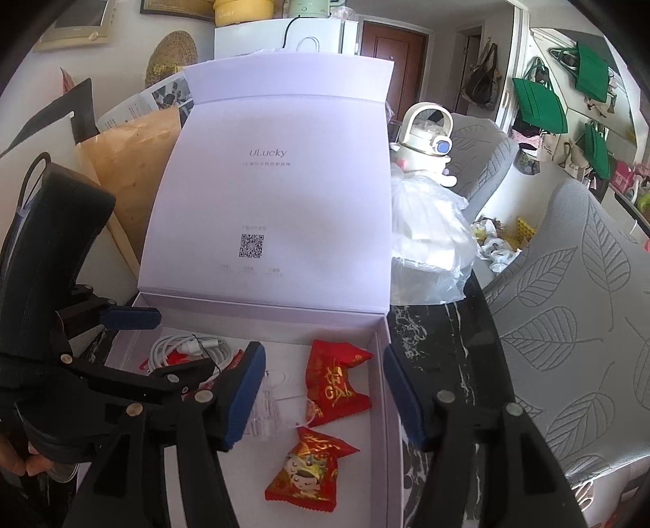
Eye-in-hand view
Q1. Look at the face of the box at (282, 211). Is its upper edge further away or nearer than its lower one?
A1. Further away

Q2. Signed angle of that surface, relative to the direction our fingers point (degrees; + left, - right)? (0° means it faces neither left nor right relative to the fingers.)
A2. -1

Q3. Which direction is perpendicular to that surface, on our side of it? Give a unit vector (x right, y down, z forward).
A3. x=0.03, y=-0.19, z=-0.98

